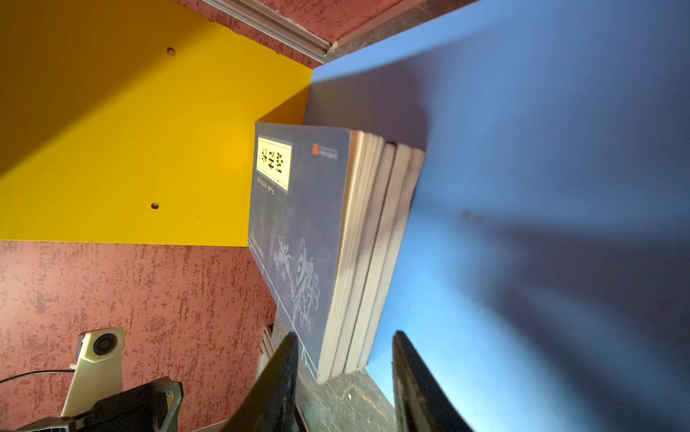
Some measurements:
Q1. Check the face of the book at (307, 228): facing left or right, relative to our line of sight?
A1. Left

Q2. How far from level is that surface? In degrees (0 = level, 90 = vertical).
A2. 5°

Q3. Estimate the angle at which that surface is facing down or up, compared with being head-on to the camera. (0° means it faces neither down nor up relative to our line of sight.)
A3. 4° down

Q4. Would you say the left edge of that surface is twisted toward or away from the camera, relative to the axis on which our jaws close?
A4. Away

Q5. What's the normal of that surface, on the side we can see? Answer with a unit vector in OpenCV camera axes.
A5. (-0.83, 0.01, -0.56)

